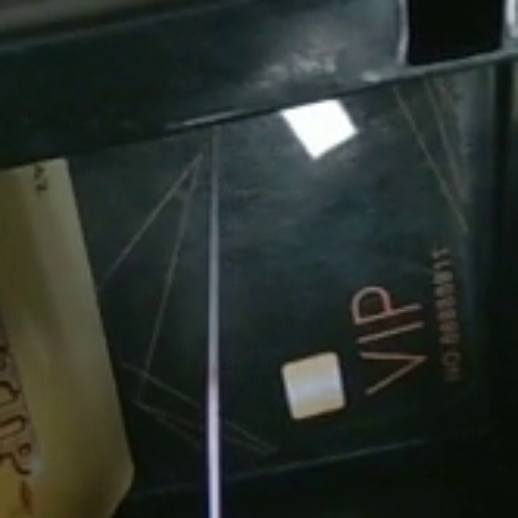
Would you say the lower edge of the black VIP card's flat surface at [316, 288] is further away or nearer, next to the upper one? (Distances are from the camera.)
Further away.
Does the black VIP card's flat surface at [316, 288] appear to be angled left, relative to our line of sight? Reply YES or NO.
NO
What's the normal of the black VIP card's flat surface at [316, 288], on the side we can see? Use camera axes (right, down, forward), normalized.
[0.18, 0.50, -0.84]
